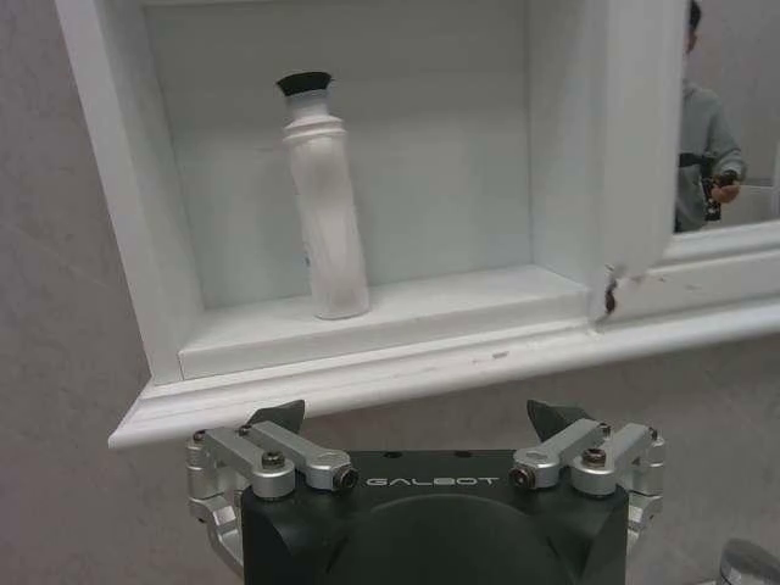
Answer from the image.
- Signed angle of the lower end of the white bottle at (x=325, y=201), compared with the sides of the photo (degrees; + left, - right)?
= -9
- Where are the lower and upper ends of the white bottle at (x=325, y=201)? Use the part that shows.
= (x=345, y=318) and (x=305, y=72)
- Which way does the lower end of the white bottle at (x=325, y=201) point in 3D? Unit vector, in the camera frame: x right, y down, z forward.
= x=0.13, y=0.96, z=0.24
